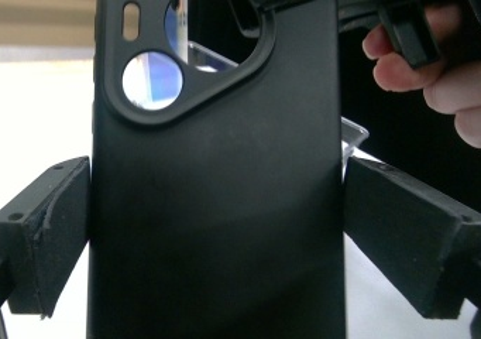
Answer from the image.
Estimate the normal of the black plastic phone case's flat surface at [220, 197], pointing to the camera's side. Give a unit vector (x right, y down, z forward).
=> [0.19, -0.12, -0.97]
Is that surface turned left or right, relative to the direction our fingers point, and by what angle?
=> 1 deg right
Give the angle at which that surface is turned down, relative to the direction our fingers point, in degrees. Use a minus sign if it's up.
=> -25
